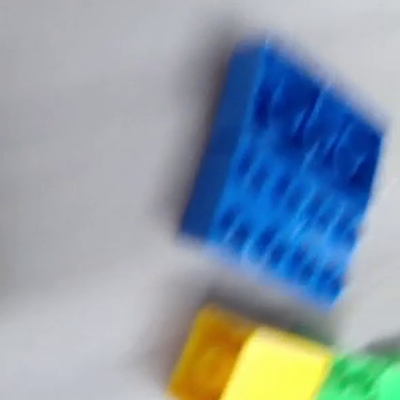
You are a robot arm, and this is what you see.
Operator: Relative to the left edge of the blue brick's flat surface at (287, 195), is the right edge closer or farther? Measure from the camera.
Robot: Farther.
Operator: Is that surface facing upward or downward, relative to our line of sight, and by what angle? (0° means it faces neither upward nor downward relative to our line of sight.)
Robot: Downward by 3°.
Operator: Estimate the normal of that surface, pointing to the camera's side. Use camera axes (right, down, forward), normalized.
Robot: [0.51, 0.04, -0.86]
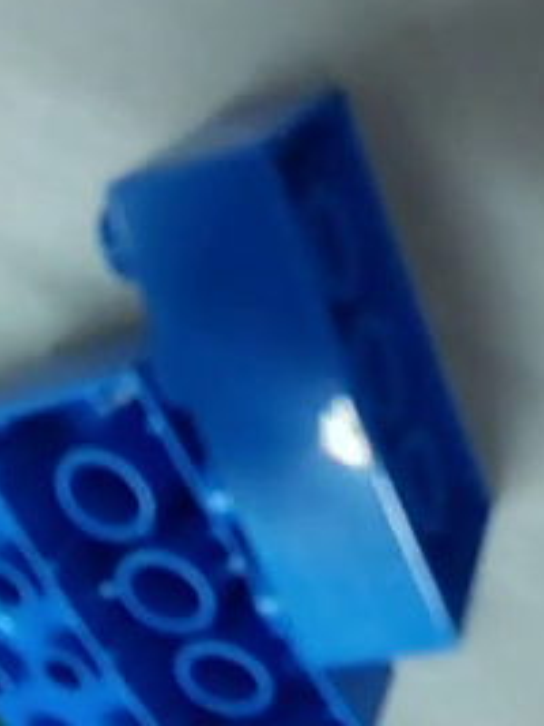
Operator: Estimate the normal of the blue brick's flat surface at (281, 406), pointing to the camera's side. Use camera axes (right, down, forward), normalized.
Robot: [-0.30, 0.41, -0.86]
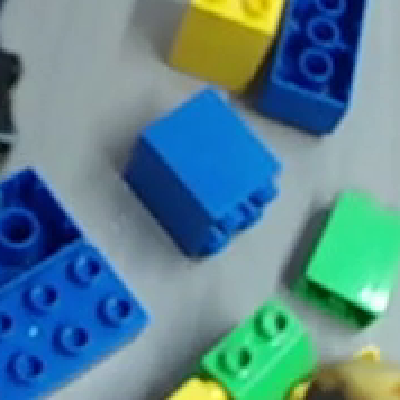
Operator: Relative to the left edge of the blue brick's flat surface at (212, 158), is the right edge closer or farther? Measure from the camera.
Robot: Farther.
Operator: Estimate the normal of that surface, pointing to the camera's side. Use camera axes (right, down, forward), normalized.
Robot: [0.23, -0.42, -0.88]
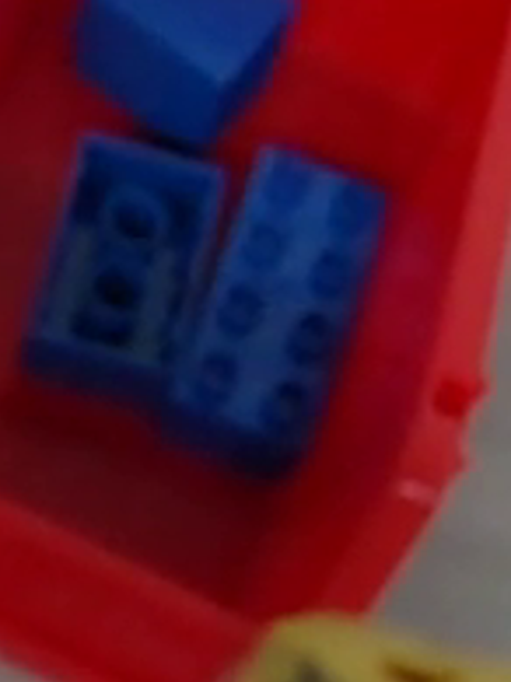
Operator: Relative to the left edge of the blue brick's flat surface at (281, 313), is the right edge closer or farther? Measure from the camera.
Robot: Farther.
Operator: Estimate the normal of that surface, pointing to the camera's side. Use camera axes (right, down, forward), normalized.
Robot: [0.31, -0.33, -0.89]
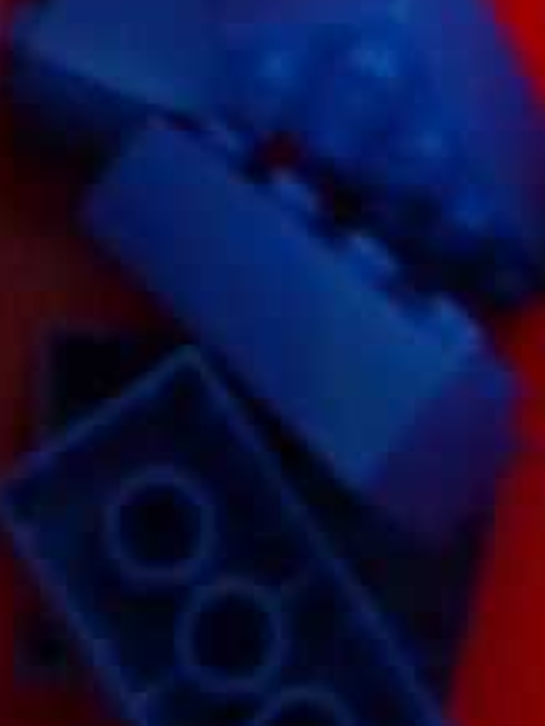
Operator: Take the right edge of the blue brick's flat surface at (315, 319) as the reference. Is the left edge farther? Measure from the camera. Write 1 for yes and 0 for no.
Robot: 1
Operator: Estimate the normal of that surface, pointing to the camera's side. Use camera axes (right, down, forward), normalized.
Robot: [-0.39, -0.39, -0.84]
